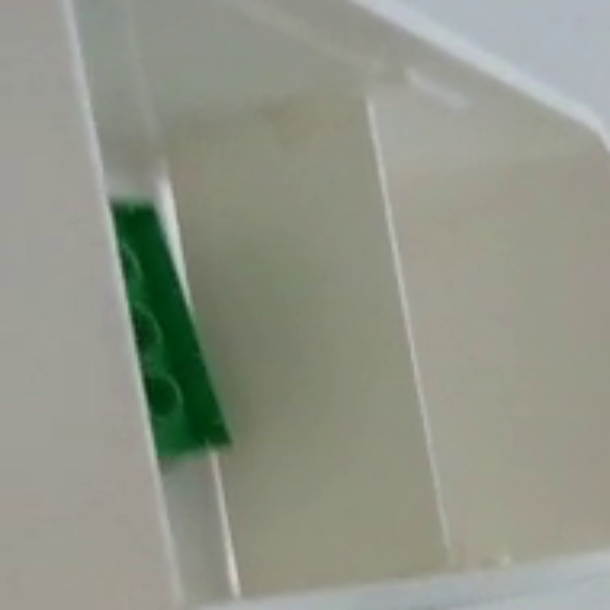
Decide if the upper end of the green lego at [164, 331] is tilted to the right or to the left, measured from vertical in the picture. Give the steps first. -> Ends: upper [132, 202]; lower [195, 455]
Result: to the left
